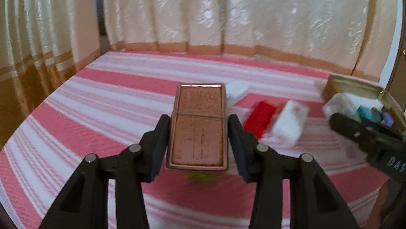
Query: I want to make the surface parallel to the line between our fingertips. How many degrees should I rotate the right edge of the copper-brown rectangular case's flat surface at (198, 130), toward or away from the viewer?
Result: turn it away from the viewer by 4°
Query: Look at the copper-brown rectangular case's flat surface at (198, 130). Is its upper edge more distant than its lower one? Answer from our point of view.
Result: yes
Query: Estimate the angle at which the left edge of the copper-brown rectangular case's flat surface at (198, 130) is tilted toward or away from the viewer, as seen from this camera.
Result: away from the viewer by 3°
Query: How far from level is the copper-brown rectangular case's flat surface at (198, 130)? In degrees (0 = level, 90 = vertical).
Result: 19°
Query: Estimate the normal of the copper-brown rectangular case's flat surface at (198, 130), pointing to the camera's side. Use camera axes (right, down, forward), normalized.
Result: (-0.03, -0.47, -0.88)
